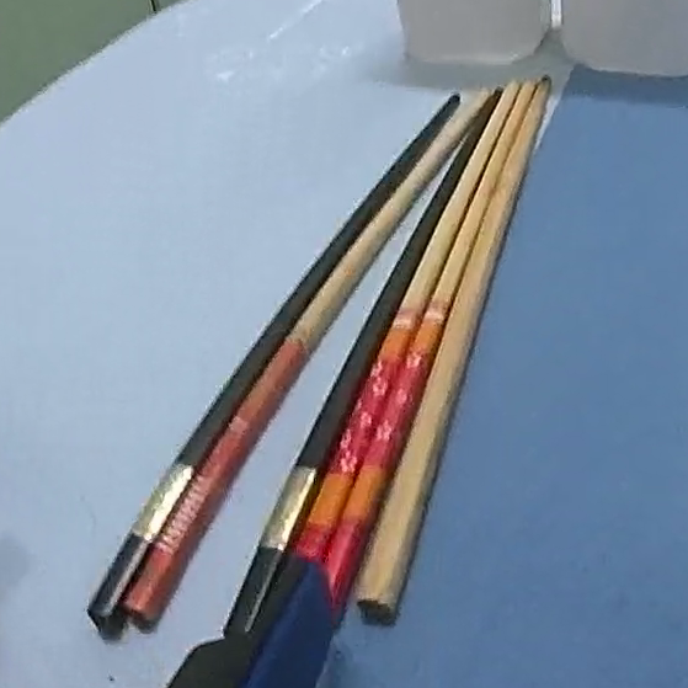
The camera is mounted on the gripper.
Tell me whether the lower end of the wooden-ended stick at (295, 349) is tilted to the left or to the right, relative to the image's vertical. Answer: to the left
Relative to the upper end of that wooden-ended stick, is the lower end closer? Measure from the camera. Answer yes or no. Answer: yes
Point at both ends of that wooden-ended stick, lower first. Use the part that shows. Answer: (129, 617) and (483, 93)
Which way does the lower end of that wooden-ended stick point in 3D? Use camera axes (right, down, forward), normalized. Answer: [-0.42, 0.66, -0.62]
